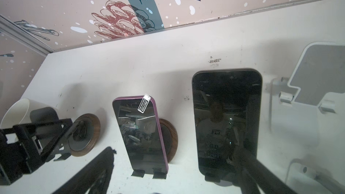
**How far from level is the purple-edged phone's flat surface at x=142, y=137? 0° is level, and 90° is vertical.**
46°

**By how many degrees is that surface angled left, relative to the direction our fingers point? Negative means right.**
12

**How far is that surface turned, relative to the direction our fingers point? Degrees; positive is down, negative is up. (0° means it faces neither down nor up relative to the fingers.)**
-7

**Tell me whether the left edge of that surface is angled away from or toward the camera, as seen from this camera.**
away

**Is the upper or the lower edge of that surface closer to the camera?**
upper

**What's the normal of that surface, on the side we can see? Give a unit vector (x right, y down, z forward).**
[-0.22, 0.43, -0.88]

